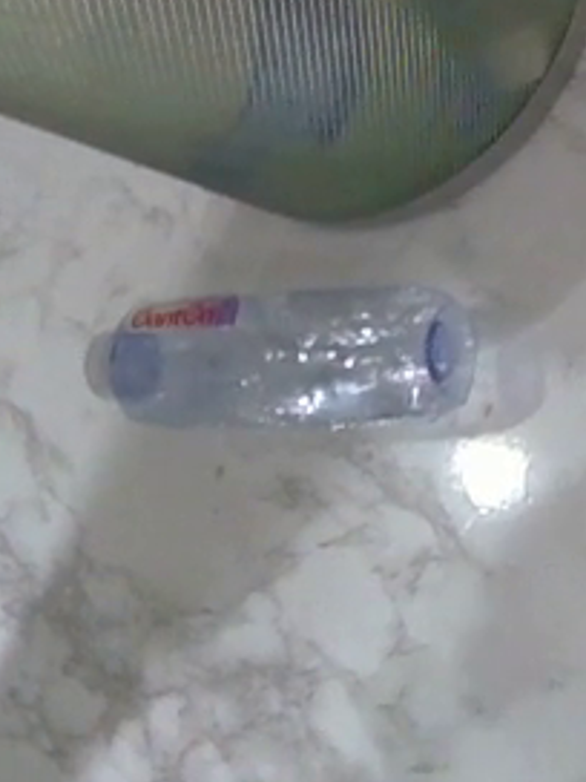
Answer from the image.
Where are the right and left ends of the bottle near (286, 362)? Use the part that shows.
(478, 357) and (90, 366)
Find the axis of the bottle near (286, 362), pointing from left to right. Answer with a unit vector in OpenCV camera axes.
[0.82, 0.00, -0.57]
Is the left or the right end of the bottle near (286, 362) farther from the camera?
left
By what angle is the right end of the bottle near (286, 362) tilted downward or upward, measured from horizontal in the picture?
1° up
